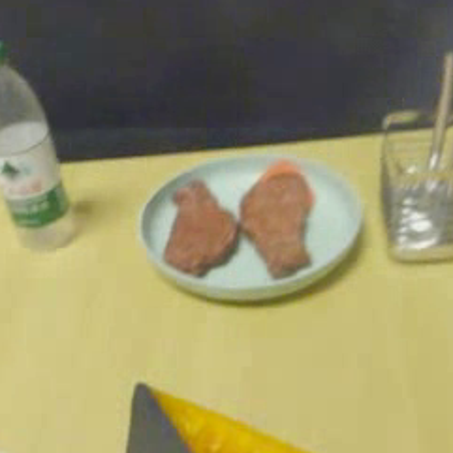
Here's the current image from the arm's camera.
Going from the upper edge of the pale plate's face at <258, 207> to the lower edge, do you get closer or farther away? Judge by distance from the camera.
Closer.
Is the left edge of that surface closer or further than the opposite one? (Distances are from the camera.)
Further.
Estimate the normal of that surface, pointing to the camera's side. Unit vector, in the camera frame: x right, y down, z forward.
(-0.13, -0.73, -0.67)
